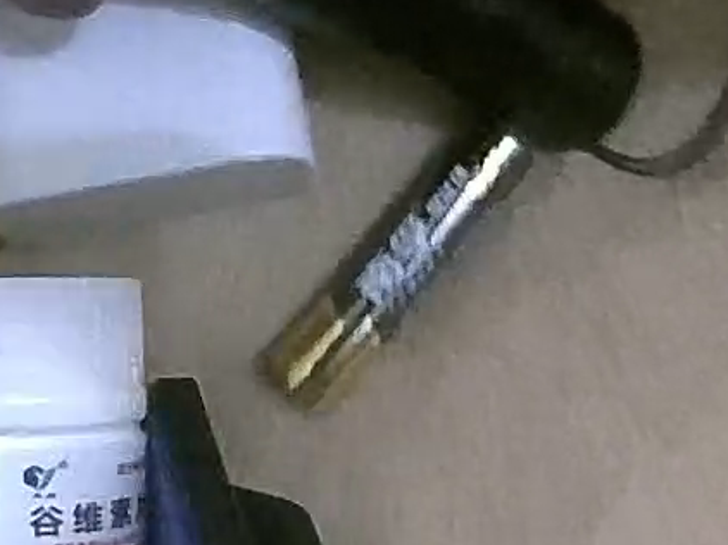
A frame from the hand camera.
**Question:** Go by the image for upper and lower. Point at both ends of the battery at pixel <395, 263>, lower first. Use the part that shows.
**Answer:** <278, 395> and <506, 128>

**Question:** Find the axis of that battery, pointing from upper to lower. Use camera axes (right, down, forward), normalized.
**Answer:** (-0.66, 0.75, 0.09)

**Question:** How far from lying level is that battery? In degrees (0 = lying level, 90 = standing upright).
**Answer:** 1°.

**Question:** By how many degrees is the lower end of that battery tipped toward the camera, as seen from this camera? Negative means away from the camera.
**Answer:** -4

